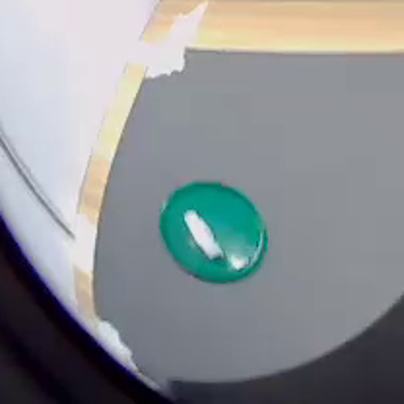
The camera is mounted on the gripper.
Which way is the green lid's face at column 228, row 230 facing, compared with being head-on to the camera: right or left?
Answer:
left
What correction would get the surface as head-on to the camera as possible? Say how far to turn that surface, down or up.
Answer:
turn it 31 degrees down
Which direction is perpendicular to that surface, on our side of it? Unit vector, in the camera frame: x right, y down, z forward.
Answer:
[-0.36, -0.54, -0.76]
